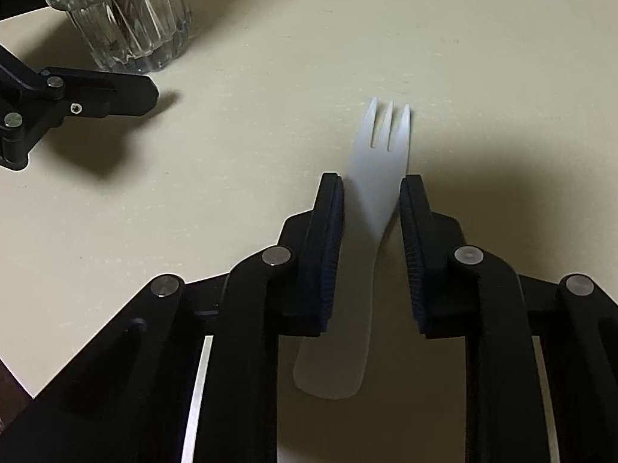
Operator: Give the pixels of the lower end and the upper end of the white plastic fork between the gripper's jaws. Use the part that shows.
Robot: column 332, row 400 and column 386, row 99
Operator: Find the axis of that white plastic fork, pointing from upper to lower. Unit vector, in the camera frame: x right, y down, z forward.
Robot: (-0.23, 0.94, -0.26)
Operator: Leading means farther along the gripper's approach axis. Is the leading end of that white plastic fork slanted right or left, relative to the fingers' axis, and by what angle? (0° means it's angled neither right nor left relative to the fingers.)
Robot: 11° right
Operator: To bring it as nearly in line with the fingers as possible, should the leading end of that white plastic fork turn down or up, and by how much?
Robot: turn it 37° down
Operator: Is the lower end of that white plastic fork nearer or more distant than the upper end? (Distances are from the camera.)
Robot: nearer
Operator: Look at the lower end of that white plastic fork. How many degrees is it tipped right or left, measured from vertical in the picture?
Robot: 10° left
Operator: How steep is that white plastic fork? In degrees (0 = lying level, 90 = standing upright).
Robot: 1°
